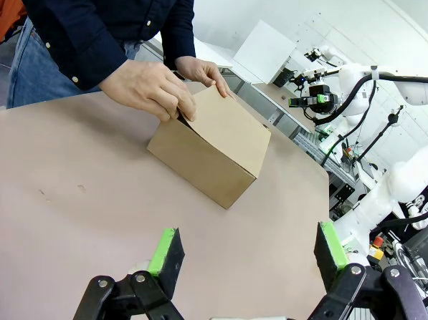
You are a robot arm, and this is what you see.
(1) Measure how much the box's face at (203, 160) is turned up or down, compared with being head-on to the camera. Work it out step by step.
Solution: Normal (right, down, forward): x=-0.30, y=0.42, z=-0.86
Result: 27° down.
